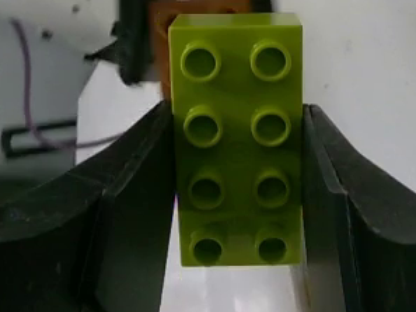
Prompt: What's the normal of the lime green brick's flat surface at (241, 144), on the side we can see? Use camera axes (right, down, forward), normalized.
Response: (-0.05, 0.41, -0.91)

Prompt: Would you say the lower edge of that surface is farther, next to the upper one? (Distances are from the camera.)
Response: Yes

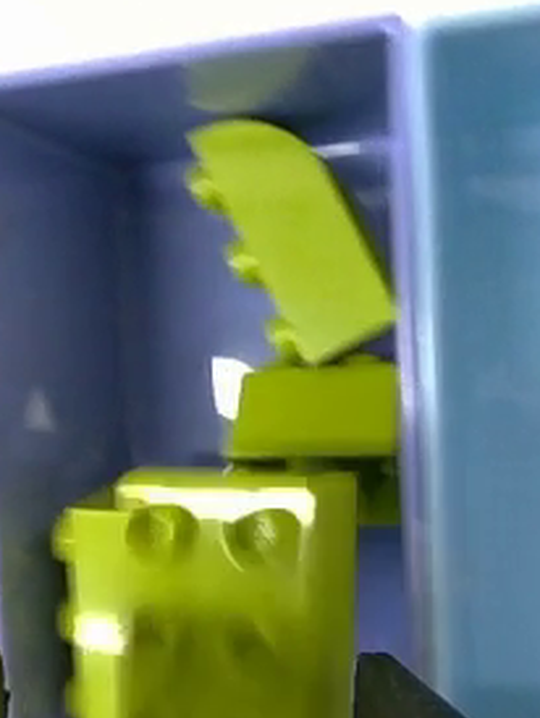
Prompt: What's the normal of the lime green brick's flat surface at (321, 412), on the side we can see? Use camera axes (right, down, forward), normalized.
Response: (-0.26, -0.37, -0.89)

